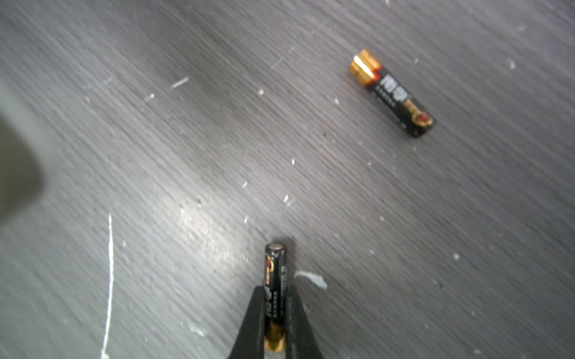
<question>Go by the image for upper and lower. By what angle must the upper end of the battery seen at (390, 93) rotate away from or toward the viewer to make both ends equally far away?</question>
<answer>0 deg.</answer>
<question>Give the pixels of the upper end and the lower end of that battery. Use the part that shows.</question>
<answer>(355, 55) and (427, 132)</answer>
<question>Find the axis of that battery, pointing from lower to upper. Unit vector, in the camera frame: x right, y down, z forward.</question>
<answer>x=-0.67, y=-0.74, z=0.05</answer>
